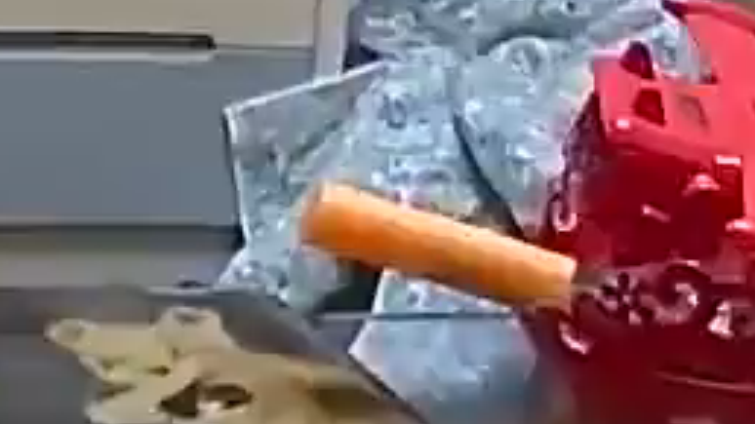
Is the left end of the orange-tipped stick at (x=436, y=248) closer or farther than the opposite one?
closer

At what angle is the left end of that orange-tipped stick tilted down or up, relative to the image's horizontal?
up by 16°

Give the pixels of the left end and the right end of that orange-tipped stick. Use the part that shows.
(x=299, y=209) and (x=571, y=289)

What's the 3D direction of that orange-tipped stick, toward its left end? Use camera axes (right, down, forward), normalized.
[-0.96, -0.26, -0.14]

